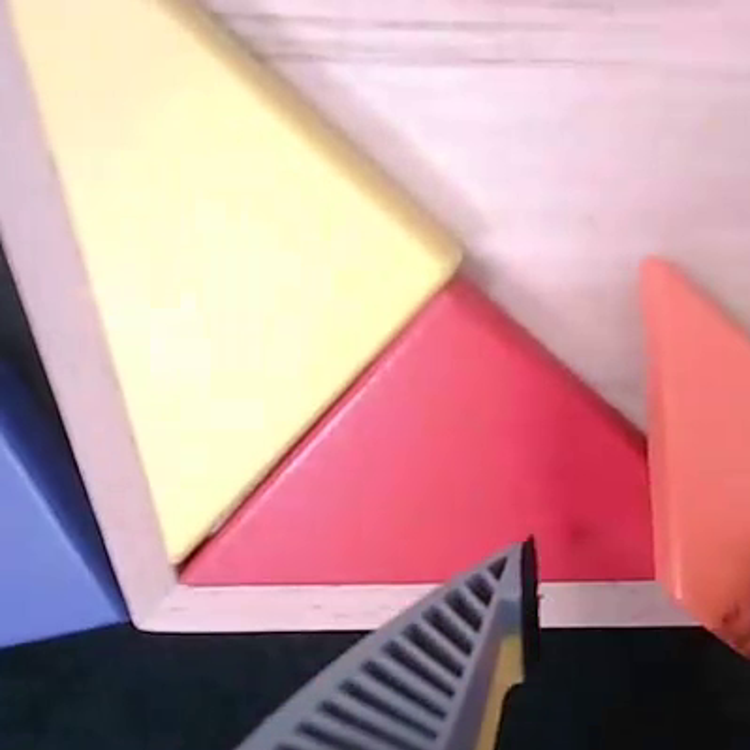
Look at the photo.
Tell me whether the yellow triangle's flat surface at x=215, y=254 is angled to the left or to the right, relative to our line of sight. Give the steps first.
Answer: Normal (right, down, forward): (-0.24, 0.38, -0.89)
Result: Left
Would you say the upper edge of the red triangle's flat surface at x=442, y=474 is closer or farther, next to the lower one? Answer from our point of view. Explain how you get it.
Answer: Normal (right, down, forward): (-0.25, 0.40, -0.88)
Result: Closer
